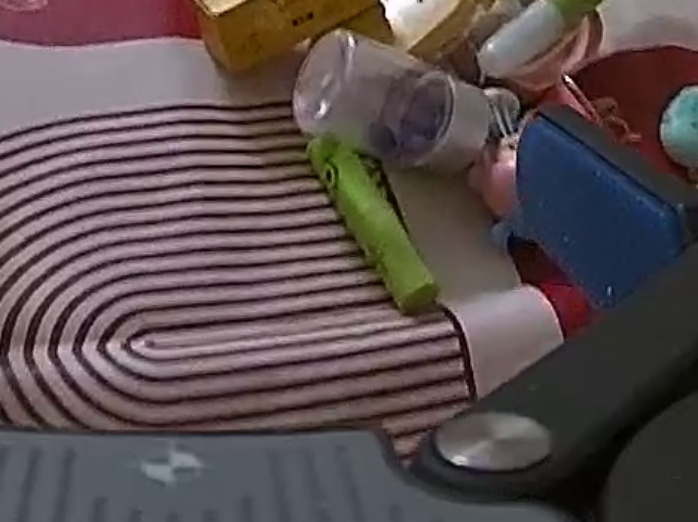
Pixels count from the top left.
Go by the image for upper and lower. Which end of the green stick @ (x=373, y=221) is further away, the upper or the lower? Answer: The upper end
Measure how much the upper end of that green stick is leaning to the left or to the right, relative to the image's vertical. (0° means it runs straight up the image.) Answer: To the left by 30 deg
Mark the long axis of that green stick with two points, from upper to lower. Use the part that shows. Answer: (x=321, y=132) and (x=425, y=311)
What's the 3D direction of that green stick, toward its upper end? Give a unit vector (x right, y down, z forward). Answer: x=-0.42, y=-0.78, z=0.46
